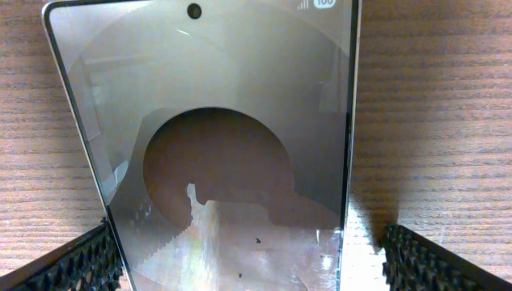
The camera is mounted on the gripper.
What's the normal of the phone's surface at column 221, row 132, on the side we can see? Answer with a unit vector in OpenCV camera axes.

[-0.03, 0.36, -0.93]

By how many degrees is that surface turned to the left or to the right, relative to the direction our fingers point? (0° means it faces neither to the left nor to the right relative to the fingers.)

1° to the left

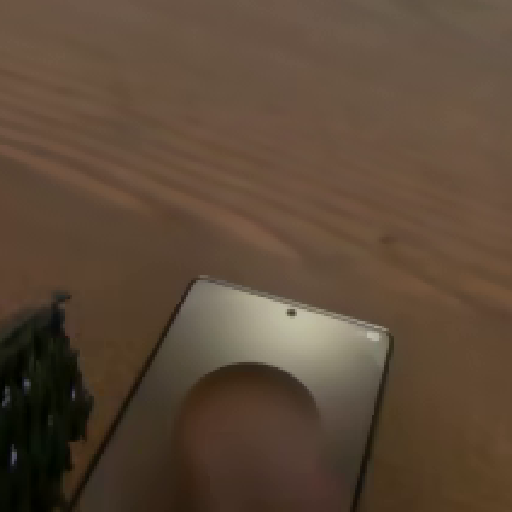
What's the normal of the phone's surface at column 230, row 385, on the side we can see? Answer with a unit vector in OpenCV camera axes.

[0.14, -0.63, -0.76]

